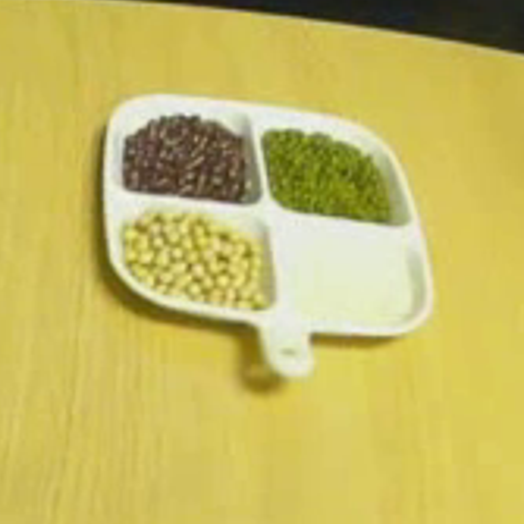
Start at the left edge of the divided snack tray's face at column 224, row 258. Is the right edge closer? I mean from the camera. no
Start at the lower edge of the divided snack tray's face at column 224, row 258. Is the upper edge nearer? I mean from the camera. no
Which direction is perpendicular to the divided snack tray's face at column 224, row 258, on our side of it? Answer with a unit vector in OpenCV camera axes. (0.22, -0.69, -0.69)
